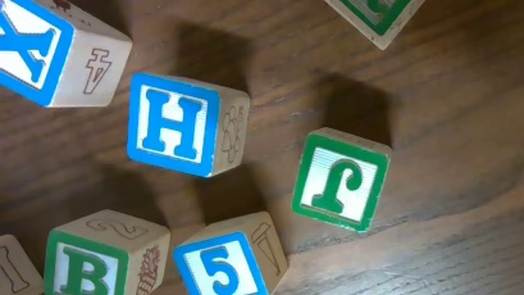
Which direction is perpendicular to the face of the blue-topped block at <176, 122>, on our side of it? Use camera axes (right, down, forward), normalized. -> [-0.31, 0.12, -0.94]
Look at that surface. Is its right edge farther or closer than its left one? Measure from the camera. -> closer
